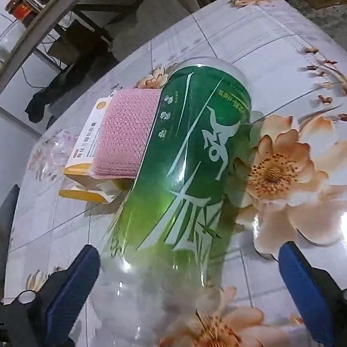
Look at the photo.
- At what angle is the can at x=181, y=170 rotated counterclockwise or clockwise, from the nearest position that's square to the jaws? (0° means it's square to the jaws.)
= Clockwise by 18 degrees.
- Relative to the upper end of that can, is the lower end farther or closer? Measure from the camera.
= Closer.
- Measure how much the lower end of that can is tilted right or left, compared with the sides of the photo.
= Left by 17 degrees.
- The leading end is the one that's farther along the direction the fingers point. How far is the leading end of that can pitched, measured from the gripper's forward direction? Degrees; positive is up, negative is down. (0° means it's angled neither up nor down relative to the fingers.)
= 60
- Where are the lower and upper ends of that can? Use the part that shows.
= x=148, y=283 and x=215, y=58
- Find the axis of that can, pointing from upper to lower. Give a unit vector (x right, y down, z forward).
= x=-0.28, y=0.92, z=-0.27
